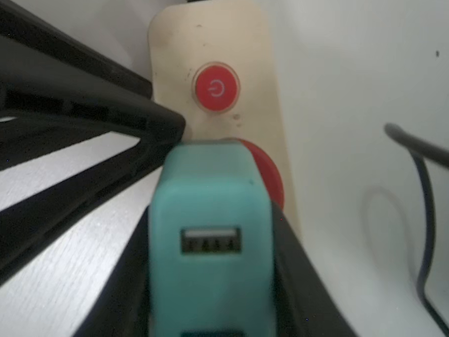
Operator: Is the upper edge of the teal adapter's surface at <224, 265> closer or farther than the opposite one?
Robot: closer
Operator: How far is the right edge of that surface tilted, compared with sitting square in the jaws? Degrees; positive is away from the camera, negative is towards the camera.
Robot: 2
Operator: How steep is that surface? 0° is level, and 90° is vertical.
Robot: 2 degrees
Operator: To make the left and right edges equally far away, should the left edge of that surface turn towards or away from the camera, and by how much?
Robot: turn it 4 degrees away from the camera
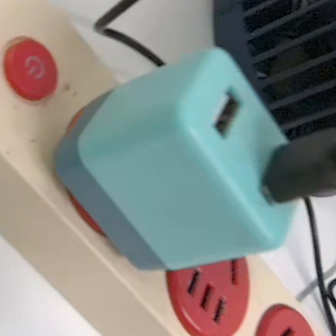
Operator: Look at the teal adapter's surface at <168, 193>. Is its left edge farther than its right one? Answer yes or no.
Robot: yes
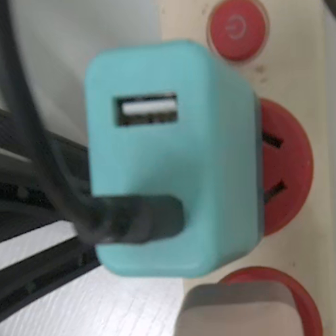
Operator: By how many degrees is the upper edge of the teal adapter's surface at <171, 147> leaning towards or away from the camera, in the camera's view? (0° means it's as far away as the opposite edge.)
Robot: 6 degrees away
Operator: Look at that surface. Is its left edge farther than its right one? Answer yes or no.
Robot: yes
